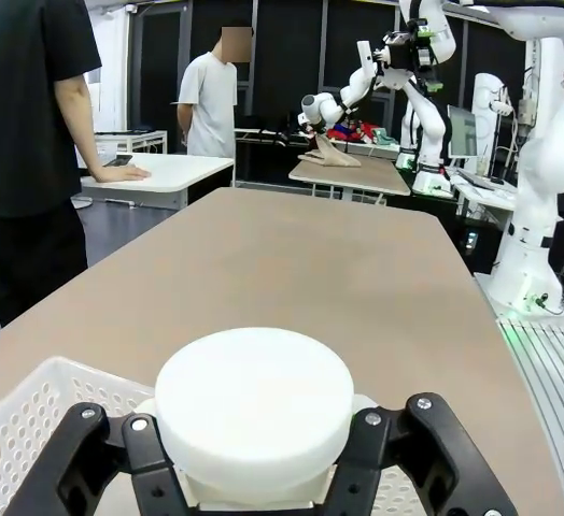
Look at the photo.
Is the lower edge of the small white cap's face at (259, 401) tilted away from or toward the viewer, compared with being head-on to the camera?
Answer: Toward the viewer.
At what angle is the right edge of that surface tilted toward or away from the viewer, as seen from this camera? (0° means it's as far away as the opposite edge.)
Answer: Toward the viewer by 2 deg.
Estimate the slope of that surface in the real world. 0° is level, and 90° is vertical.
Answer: 6 deg.
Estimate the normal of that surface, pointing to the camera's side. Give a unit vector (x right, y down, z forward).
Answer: (-0.01, -0.91, -0.42)
